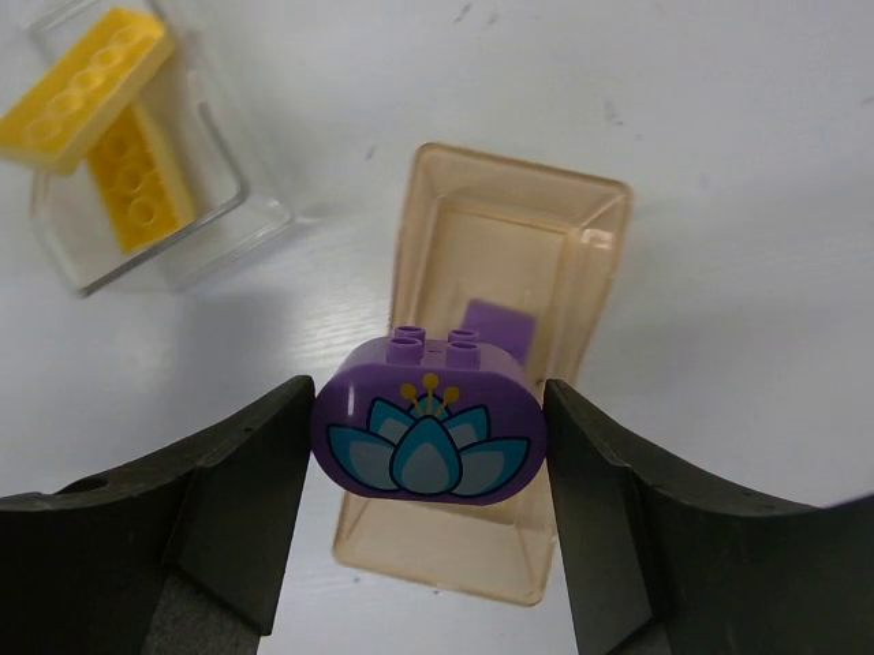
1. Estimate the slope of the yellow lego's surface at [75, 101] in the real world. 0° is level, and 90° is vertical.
30°
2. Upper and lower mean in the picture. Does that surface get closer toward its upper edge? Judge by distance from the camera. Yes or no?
No
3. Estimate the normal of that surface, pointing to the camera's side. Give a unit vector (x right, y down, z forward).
x=0.19, y=-0.42, z=-0.89
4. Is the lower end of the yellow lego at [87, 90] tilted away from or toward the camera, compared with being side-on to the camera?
Toward
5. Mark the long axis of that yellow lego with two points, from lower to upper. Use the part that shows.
[21, 168] and [151, 14]
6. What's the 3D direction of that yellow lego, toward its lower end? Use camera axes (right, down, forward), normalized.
x=-0.24, y=0.86, z=-0.46
